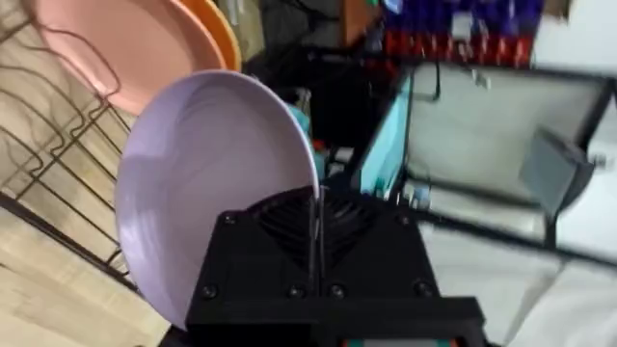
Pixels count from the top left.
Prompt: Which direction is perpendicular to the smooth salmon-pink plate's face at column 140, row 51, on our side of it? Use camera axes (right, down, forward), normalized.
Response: [-0.06, 0.80, -0.60]

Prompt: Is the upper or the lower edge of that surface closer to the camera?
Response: upper

